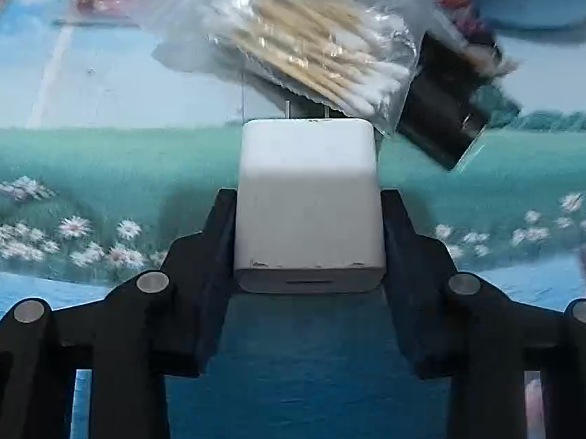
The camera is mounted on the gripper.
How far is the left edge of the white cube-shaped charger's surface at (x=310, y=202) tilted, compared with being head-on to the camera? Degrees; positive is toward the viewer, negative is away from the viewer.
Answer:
-2
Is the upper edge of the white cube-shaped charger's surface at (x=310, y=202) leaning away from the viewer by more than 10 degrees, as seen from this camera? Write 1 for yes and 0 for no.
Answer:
1
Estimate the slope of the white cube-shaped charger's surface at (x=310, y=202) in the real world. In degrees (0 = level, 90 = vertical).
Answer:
7 degrees.
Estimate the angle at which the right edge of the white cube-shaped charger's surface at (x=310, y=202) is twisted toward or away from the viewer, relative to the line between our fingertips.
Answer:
Toward by 4 degrees.
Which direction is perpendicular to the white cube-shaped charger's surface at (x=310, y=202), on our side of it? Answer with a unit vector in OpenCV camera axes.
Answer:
x=-0.07, y=-0.35, z=-0.93
